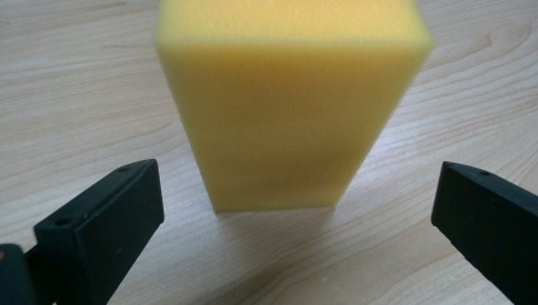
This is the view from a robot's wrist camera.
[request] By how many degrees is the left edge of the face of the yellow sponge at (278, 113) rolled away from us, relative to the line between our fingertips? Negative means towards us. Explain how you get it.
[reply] Normal (right, down, forward): [0.06, 0.84, -0.53]
Line between the fingertips: [1.00, 0.00, 0.00]
Result: -4
